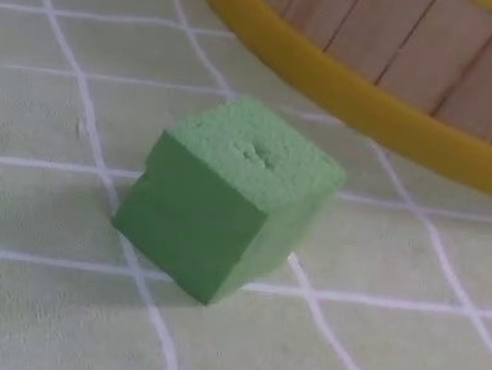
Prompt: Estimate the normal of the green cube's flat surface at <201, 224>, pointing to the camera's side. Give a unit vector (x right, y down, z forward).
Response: [-0.51, 0.26, -0.82]

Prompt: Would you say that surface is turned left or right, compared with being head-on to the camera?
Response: left

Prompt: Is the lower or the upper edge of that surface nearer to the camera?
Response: upper

